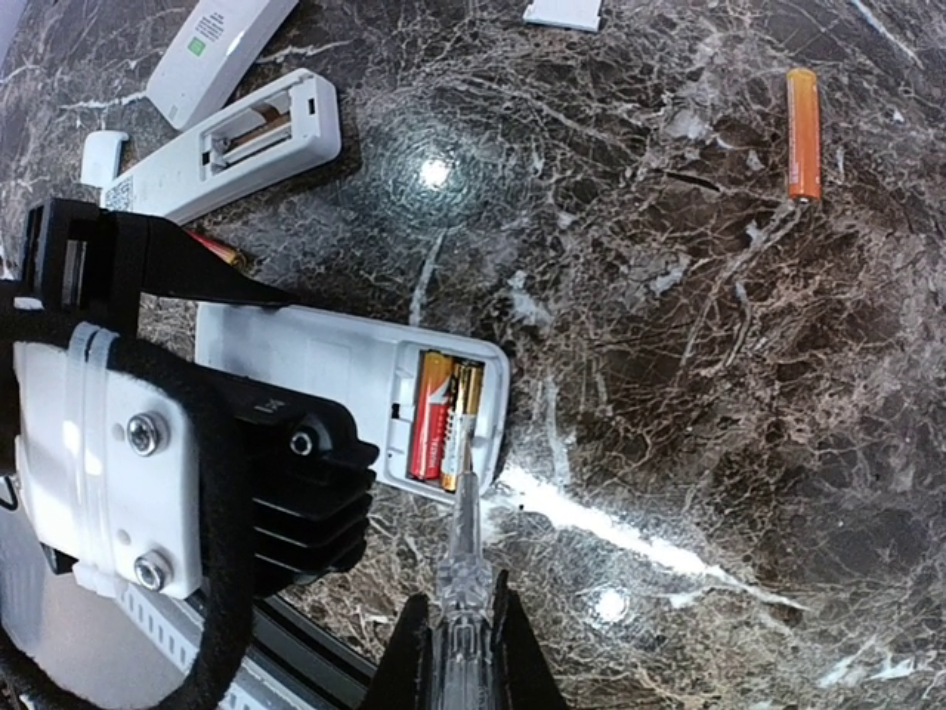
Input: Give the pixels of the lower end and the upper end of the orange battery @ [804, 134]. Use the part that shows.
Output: [803, 200] and [802, 69]
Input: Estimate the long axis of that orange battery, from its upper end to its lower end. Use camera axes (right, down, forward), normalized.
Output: x=-0.13, y=0.98, z=0.12
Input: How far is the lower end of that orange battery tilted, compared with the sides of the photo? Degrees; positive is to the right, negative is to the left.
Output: 1
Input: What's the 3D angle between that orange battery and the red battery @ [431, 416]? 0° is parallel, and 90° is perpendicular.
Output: 2°
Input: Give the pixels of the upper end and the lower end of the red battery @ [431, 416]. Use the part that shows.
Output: [440, 352] and [423, 480]
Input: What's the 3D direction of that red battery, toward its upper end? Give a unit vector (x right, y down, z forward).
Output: x=0.14, y=-0.98, z=-0.15
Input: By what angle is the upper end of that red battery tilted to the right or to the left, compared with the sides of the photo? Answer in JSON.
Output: {"direction": "right", "degrees": 7}
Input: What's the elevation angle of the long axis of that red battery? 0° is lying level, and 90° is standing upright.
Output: 2°
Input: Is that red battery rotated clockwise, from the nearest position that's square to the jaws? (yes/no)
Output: Yes
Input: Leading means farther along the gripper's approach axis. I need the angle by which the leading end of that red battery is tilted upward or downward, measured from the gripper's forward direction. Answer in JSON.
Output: {"direction": "up", "degrees": 73}
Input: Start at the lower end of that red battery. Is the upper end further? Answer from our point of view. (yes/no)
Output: No
